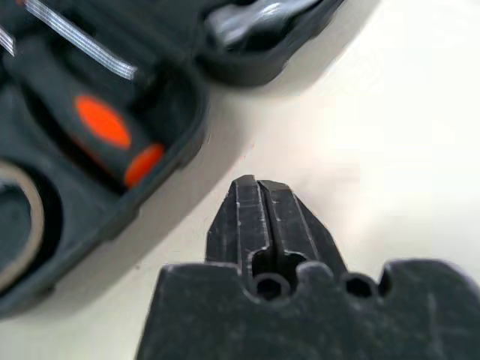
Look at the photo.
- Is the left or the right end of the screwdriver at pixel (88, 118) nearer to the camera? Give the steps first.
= Ends: left (11, 48); right (148, 173)
Axis, right to left (right, down, forward): x=-0.75, y=-0.63, z=0.19
Result: Right.
